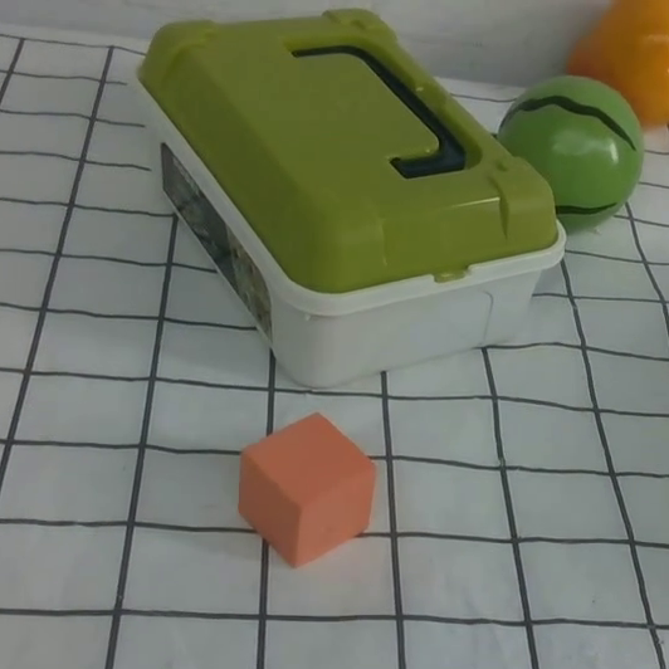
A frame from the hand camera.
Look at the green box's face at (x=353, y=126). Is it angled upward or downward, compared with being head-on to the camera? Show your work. Normal (right, down, forward): x=0.13, y=-0.74, z=-0.66
Result: up
